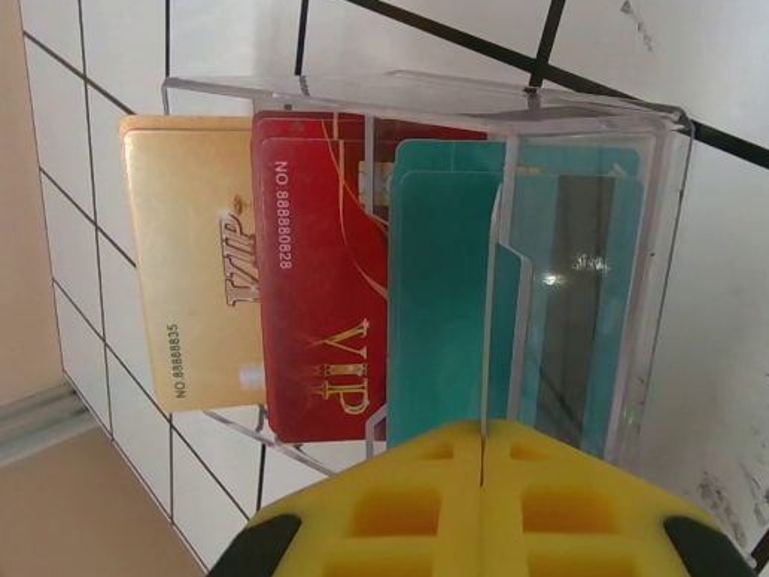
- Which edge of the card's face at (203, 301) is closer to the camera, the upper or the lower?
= upper
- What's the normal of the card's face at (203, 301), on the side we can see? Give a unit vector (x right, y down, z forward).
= x=0.00, y=0.47, z=-0.88
